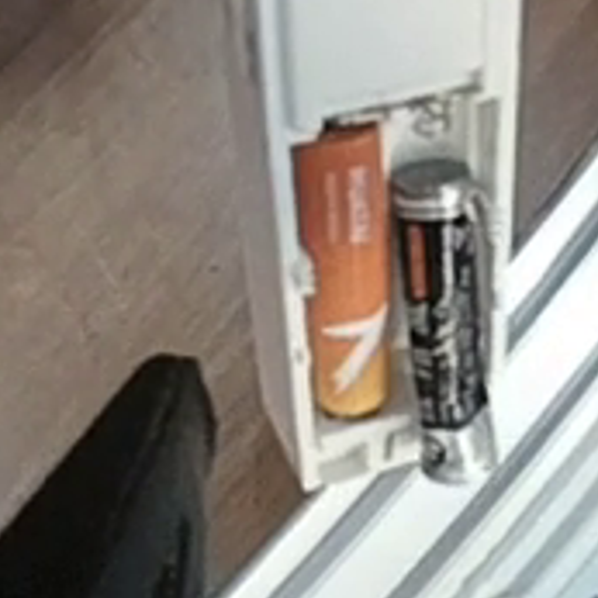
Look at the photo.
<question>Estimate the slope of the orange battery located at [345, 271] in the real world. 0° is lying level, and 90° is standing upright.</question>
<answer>17°</answer>
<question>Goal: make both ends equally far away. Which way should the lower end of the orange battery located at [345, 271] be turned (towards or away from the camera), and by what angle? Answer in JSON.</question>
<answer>{"turn": "towards", "degrees": 40}</answer>
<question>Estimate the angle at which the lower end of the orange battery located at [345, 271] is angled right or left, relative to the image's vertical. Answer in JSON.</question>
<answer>{"direction": "right", "degrees": 2}</answer>
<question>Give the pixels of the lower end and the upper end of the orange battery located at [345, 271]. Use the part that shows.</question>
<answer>[350, 416] and [341, 126]</answer>
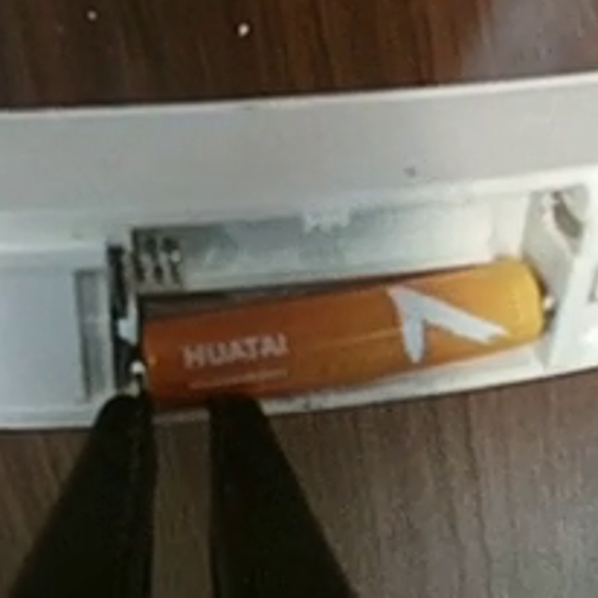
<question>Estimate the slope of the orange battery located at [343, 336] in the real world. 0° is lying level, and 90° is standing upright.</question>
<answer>35°</answer>
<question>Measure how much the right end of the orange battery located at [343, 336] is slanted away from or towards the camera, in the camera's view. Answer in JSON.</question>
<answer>{"direction": "away", "degrees": 16}</answer>
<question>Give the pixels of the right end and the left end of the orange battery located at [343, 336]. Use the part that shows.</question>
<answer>[544, 298] and [141, 363]</answer>
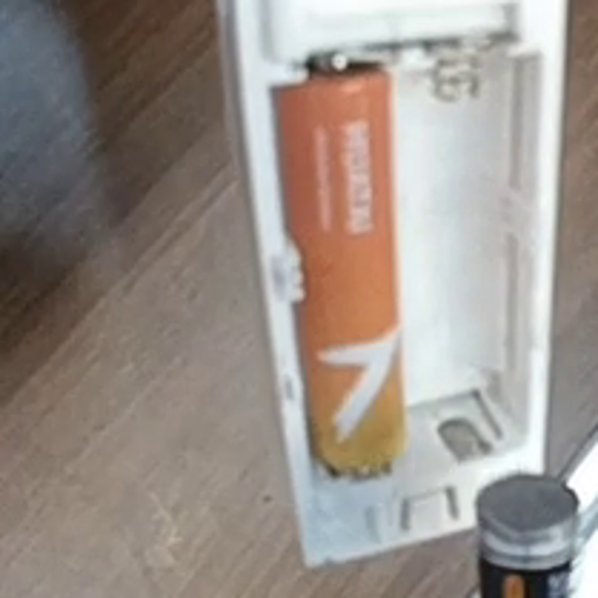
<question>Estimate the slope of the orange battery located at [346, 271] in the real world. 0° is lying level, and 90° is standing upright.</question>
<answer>21°</answer>
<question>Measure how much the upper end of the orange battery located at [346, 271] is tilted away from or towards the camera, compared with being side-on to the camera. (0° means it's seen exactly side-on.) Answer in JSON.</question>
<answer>{"direction": "towards", "degrees": 32}</answer>
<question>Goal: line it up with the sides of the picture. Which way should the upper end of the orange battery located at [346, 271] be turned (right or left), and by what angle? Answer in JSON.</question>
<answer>{"turn": "right", "degrees": 4}</answer>
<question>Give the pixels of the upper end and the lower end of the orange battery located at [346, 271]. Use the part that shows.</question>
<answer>[335, 71] and [362, 472]</answer>
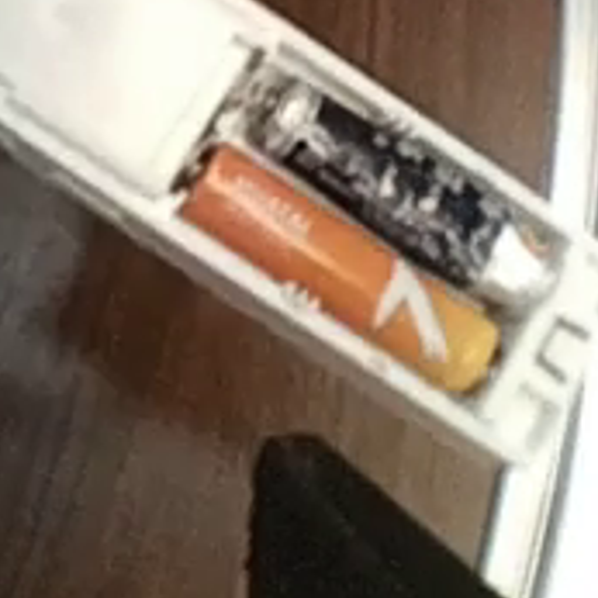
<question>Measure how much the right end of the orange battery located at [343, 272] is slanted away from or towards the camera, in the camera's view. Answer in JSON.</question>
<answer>{"direction": "away", "degrees": 15}</answer>
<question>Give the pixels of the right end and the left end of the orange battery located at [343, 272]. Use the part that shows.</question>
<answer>[490, 370] and [197, 174]</answer>
